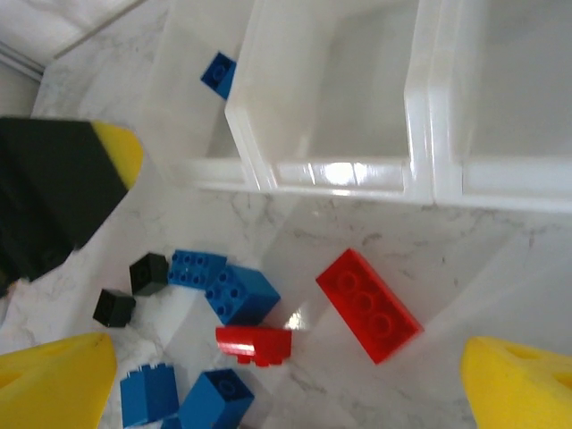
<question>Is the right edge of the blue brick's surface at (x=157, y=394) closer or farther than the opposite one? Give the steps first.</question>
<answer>Normal (right, down, forward): x=0.75, y=-0.52, z=-0.41
Result: Farther</answer>
